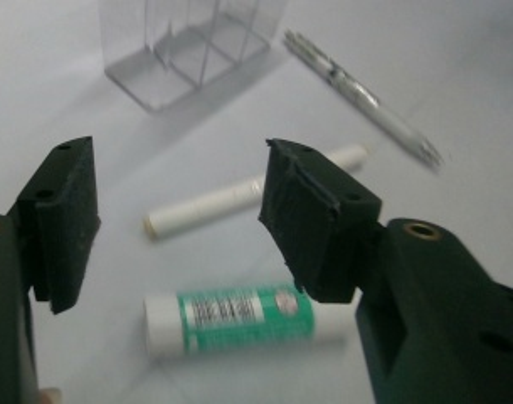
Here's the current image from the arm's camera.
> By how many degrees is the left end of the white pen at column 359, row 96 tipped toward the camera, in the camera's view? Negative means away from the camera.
-18
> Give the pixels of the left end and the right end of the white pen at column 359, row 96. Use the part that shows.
column 285, row 34 and column 439, row 164
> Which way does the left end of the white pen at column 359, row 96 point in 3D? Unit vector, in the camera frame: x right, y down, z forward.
[-0.61, -0.75, 0.27]
